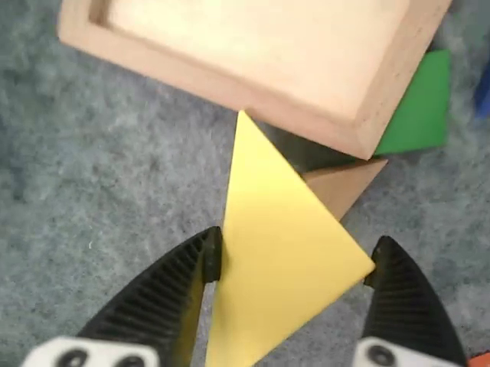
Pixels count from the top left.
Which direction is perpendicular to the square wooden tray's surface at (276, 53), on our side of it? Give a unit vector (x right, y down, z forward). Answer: [0.00, 0.31, -0.95]
